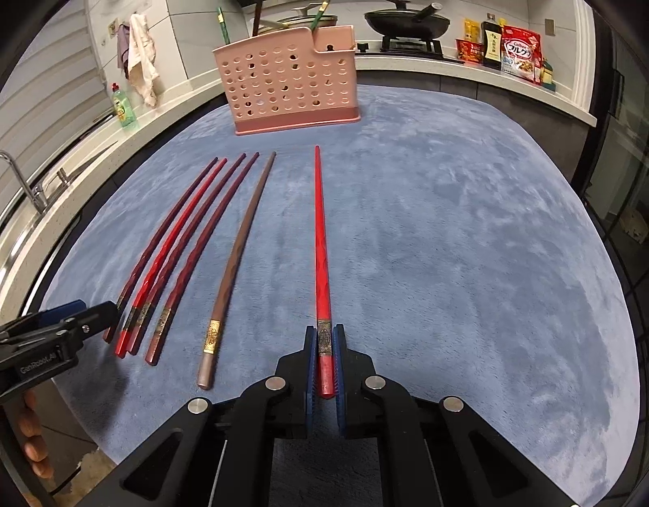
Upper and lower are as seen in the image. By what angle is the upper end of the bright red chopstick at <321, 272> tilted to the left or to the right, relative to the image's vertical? 2° to the left
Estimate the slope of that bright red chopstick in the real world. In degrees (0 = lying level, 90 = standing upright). 0°
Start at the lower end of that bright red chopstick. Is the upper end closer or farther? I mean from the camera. Farther
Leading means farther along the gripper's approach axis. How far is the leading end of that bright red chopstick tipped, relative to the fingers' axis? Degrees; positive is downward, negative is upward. -38
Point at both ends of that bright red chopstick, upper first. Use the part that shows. <317, 145> and <327, 398>
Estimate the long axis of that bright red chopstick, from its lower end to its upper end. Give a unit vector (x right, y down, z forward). x=-0.04, y=-0.75, z=0.66
